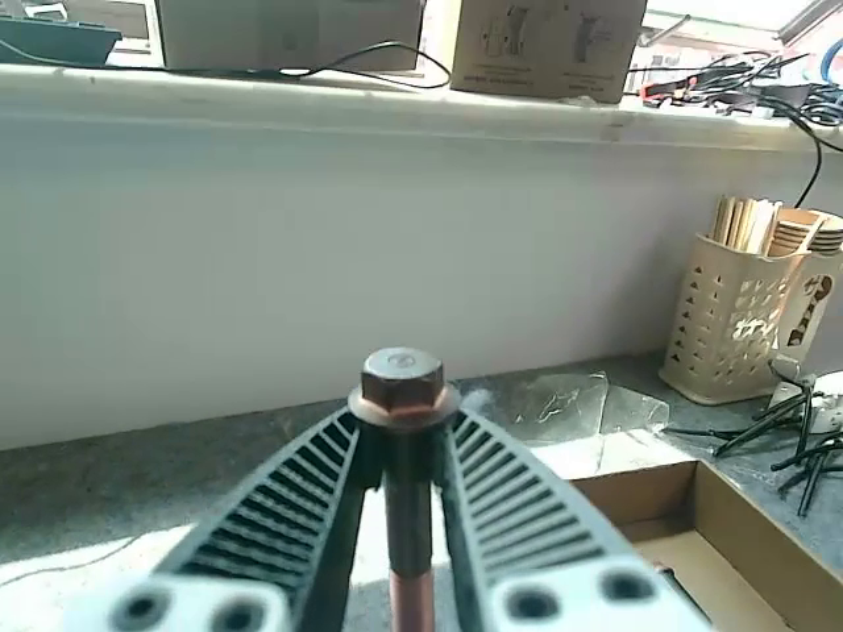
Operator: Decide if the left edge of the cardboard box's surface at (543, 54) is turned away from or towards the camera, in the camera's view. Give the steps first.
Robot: Normal (right, down, forward): (0.31, 0.42, -0.85)
Result: towards
